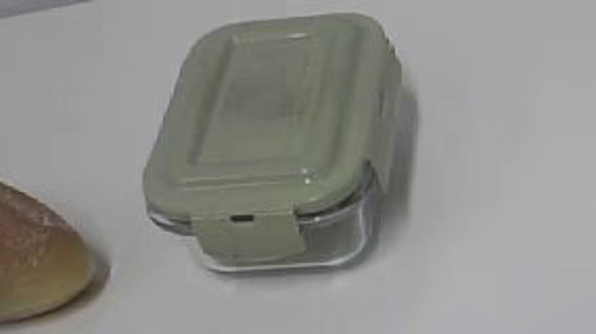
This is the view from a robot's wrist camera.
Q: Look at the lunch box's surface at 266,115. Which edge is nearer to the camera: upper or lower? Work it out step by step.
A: Normal (right, down, forward): x=-0.23, y=-0.75, z=-0.61
Result: the lower edge
